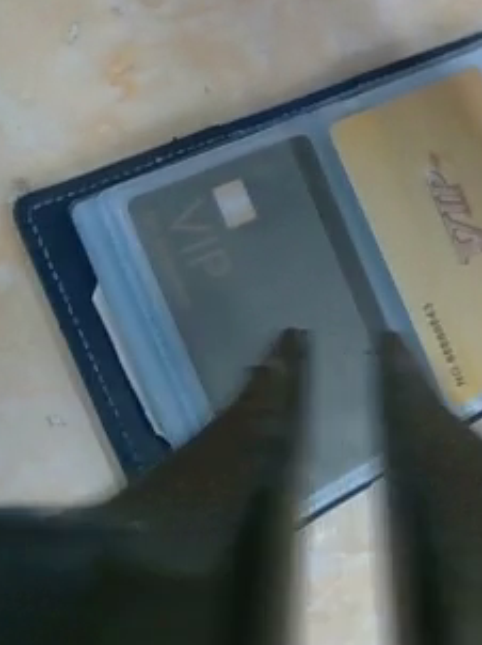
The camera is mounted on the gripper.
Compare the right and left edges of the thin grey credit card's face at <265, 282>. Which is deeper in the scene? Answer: Right
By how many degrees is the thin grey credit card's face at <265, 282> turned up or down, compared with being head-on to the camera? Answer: 6 degrees up
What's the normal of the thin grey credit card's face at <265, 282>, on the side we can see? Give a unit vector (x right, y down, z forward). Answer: x=0.35, y=-0.06, z=-0.94
